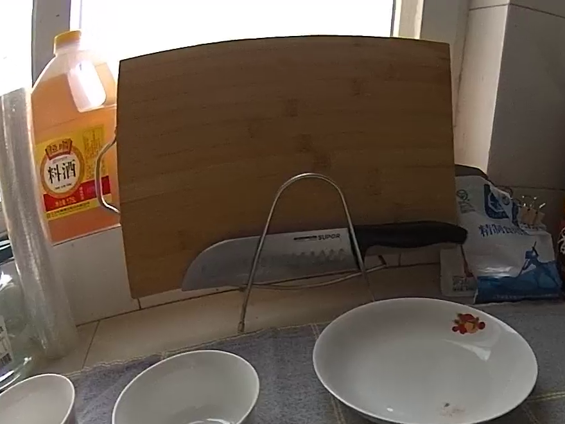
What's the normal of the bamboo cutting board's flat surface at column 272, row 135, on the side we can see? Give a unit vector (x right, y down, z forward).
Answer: x=0.14, y=-0.04, z=-0.99
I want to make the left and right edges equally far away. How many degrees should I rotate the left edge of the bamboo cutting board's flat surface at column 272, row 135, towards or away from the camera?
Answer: turn it 7° away from the camera
